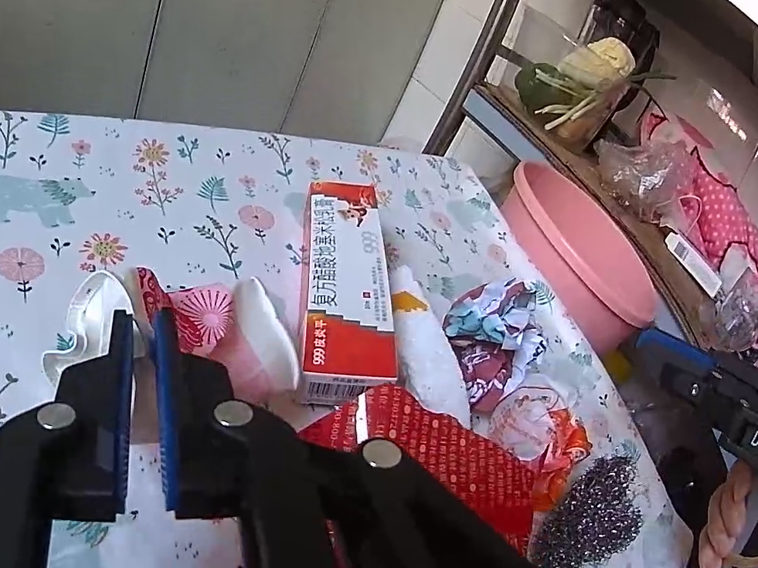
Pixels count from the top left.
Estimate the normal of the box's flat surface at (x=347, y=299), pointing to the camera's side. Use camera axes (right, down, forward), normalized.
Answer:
[0.20, -0.70, -0.69]
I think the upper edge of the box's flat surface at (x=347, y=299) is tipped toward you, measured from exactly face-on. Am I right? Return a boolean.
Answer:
False
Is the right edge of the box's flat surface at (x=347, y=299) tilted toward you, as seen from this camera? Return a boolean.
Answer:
False
